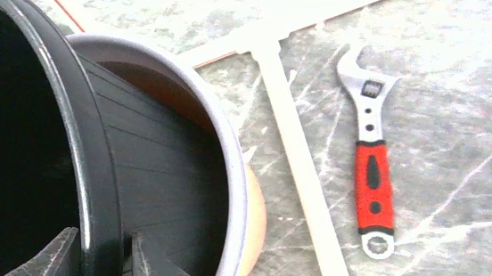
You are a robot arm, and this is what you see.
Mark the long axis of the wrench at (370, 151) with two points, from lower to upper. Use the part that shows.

(378, 258) and (361, 43)

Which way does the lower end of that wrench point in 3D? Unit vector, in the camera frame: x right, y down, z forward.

(0.03, 0.94, -0.33)

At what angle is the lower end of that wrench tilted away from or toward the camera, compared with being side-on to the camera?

17° toward

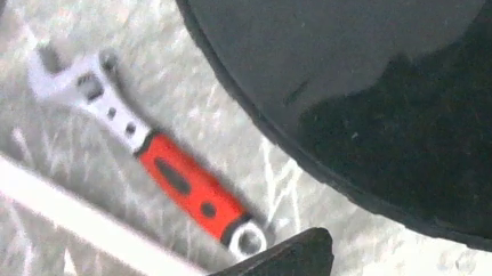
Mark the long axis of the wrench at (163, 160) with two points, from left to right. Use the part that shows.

(43, 45) and (259, 254)

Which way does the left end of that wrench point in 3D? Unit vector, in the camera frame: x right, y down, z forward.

(-0.62, -0.65, 0.45)

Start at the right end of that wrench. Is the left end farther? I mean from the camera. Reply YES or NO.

YES

